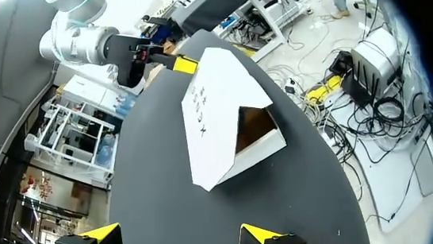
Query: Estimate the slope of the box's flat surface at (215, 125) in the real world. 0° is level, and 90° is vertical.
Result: 23 degrees
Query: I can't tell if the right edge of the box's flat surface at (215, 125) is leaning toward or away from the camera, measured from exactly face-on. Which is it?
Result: Toward the camera
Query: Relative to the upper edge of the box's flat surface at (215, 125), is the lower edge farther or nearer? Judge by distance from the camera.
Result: Nearer
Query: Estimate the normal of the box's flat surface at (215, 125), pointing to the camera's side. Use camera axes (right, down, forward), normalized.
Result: x=-0.87, y=-0.21, z=-0.44
